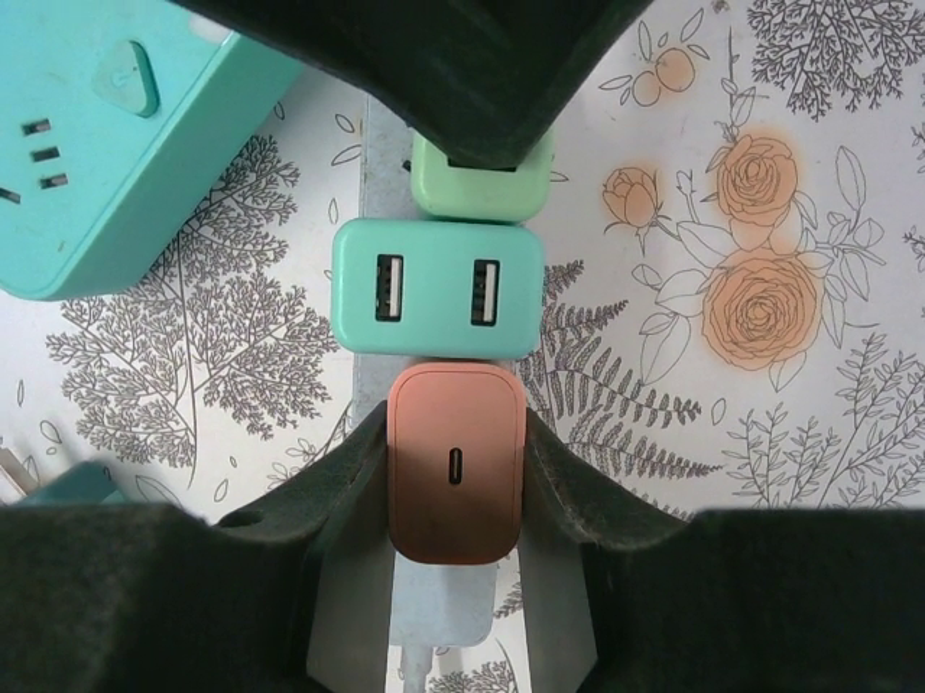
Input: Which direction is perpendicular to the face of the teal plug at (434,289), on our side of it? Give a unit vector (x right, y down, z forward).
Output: (0.05, 0.15, -0.99)
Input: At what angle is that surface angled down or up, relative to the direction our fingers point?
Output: 41° up
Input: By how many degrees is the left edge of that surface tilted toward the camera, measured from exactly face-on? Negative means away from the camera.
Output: 0
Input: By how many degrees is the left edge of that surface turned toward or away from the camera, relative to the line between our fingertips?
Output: 3° toward the camera
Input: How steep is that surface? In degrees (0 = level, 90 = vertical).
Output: 2°
